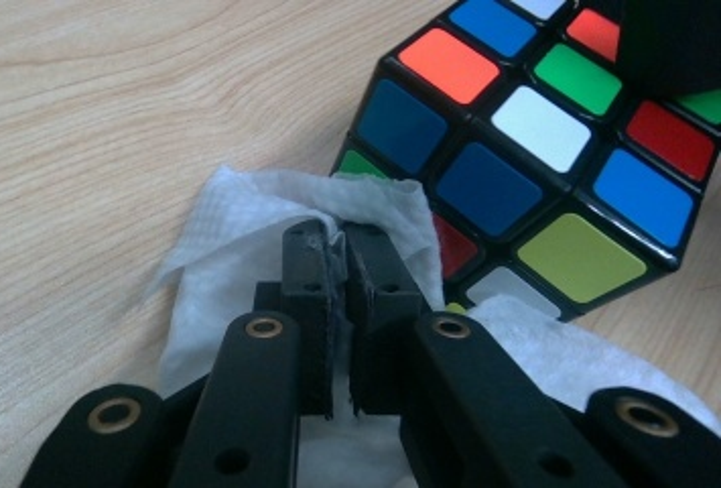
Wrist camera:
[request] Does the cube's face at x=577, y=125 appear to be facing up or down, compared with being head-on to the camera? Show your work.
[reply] Normal (right, down, forward): x=0.17, y=-0.34, z=-0.92
Result: Up.
